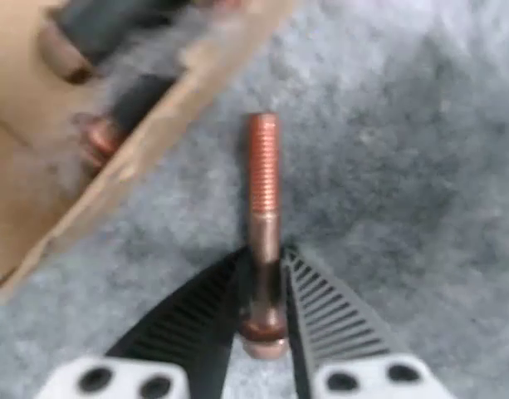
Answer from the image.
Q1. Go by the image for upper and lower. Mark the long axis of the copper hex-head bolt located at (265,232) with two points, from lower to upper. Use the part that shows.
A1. (266,358) and (264,113)

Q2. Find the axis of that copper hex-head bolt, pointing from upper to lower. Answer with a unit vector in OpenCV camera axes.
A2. x=0.01, y=0.99, z=0.15

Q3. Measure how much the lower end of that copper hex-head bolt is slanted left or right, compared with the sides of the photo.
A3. 0°

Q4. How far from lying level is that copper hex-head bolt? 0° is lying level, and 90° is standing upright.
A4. 8°

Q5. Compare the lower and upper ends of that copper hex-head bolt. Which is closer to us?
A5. upper

